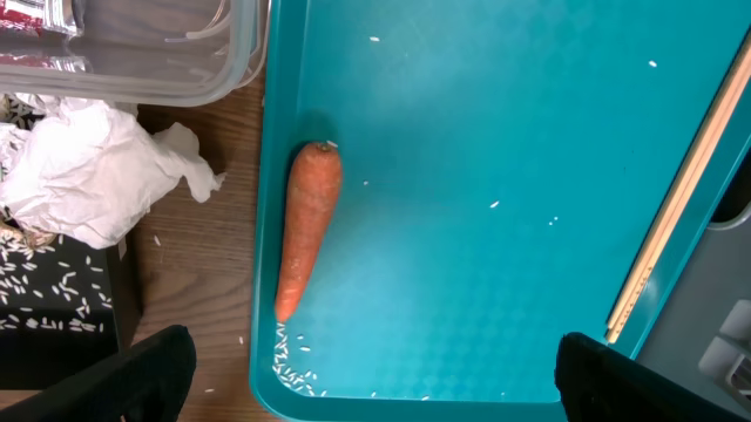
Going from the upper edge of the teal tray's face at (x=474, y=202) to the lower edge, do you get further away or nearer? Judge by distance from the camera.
Further away.
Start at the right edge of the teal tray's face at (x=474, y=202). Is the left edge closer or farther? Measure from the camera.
Closer.
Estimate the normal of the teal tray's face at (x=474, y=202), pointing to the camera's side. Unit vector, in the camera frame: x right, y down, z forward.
(0.10, 0.39, -0.92)
